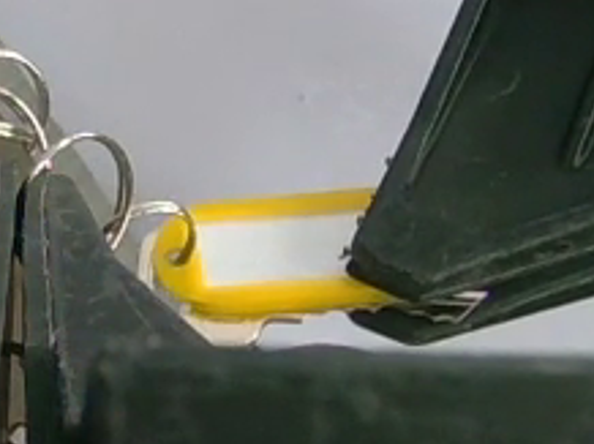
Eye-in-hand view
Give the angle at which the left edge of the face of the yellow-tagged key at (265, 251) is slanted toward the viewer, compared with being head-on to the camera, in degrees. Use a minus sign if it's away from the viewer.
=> -4
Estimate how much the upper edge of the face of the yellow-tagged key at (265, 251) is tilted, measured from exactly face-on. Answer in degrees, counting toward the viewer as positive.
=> -36
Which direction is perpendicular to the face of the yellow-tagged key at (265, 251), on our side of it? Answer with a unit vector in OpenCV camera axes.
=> (-0.04, -0.60, -0.80)
